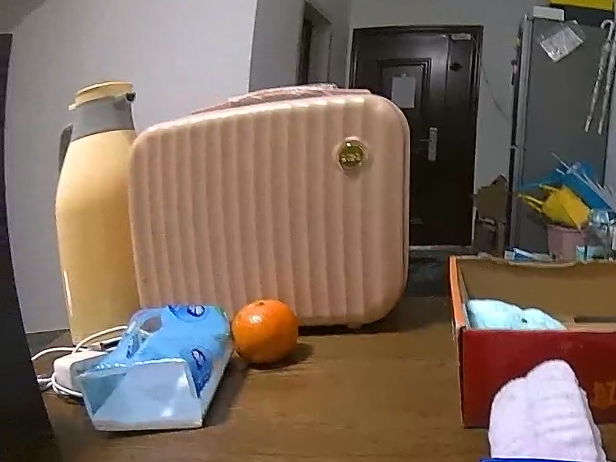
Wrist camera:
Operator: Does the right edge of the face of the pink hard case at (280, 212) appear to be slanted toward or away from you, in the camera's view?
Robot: toward me
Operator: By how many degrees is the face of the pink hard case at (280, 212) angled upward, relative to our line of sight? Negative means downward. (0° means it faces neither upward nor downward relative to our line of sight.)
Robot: -7
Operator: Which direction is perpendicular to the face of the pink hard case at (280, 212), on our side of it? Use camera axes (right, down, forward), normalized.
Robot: (-0.24, 0.15, -0.96)
